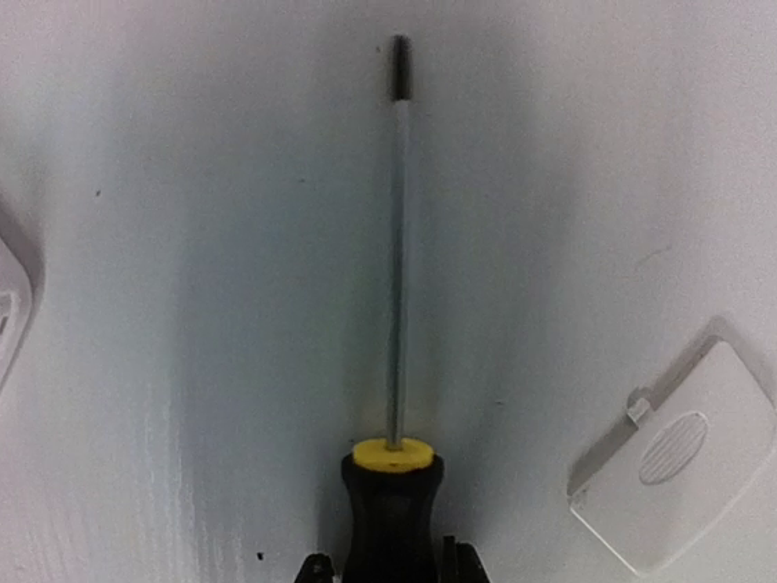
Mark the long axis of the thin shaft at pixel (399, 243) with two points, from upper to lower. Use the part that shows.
(402, 36) and (394, 449)
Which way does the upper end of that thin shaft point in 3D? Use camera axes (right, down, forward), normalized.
[0.02, -1.00, -0.09]
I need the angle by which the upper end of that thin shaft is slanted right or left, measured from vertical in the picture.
Right by 1°
